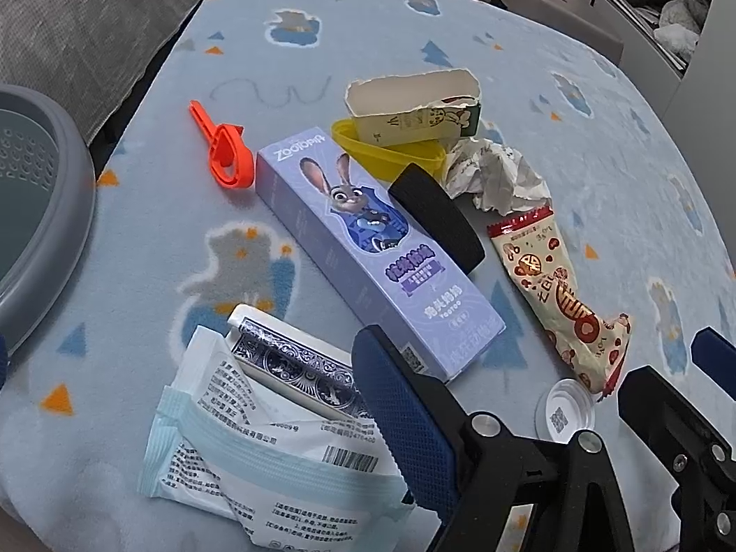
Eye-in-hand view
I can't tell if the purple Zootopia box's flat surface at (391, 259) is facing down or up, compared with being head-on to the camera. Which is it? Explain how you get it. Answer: Normal (right, down, forward): [0.27, -0.51, -0.81]
Result: up
